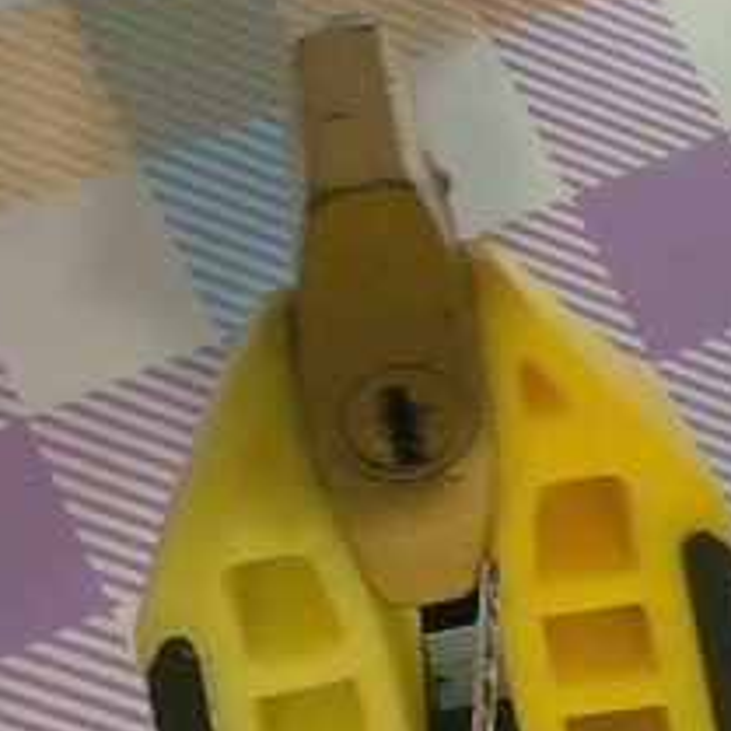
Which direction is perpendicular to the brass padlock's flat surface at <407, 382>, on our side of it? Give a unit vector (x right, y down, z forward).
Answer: x=0.02, y=0.50, z=-0.86
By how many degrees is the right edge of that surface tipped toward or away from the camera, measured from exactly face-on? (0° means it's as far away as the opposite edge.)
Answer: Away from the camera by 3 degrees.
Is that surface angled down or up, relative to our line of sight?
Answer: Down.
